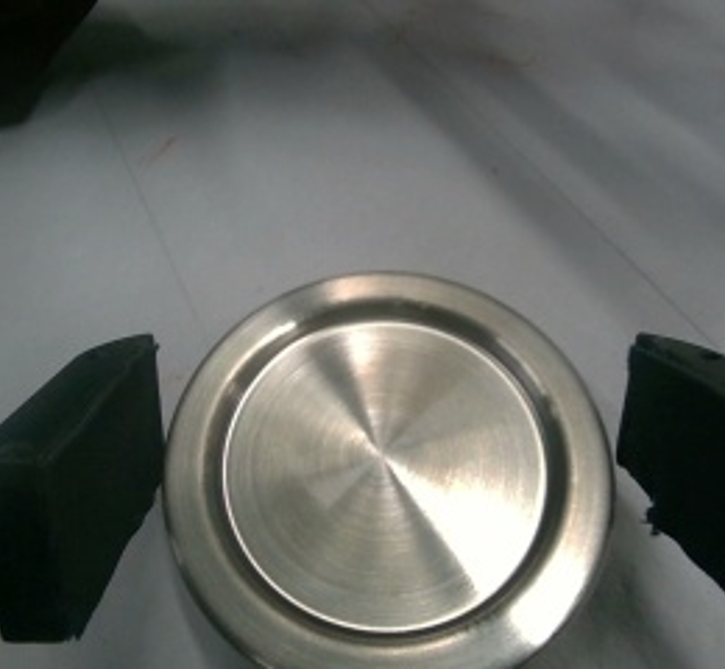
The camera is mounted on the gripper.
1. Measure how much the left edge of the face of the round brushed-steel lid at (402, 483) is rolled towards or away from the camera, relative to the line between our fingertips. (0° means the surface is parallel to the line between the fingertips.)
away by 5°
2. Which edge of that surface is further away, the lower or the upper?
upper
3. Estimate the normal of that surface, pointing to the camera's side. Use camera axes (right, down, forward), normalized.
x=-0.05, y=-0.53, z=-0.85
